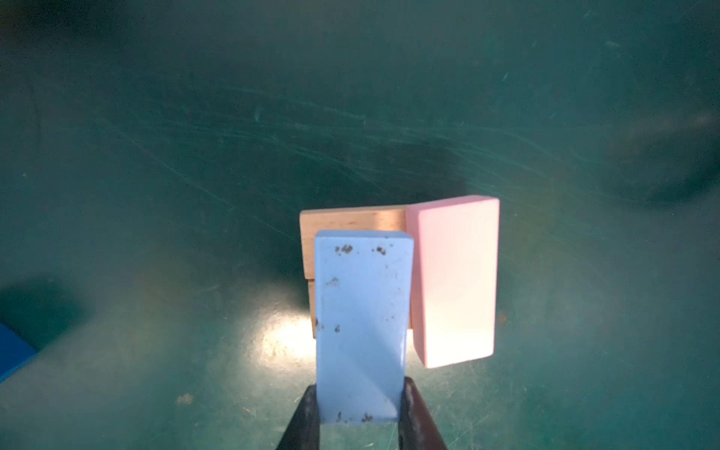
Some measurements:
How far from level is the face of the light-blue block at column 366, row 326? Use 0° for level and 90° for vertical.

9°

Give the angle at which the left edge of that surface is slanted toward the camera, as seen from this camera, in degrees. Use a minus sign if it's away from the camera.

3

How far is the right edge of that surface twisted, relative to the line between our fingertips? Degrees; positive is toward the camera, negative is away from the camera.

0

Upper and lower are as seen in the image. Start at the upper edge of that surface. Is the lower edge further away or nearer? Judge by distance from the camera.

Further away

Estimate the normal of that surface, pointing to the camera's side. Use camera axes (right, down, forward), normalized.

x=0.03, y=0.09, z=-1.00

